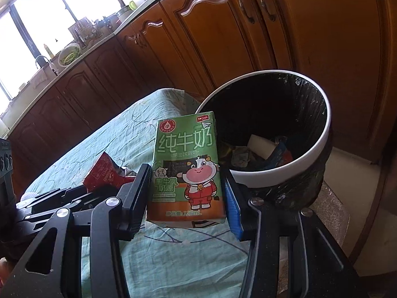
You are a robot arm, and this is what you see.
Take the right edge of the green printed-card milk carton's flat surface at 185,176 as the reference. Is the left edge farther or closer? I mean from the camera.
farther

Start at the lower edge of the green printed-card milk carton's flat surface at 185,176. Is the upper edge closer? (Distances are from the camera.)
no

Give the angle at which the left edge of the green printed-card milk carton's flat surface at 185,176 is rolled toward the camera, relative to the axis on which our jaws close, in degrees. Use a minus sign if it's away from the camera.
-12

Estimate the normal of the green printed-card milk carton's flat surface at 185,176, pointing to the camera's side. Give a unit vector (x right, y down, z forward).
[-0.14, -0.54, -0.83]

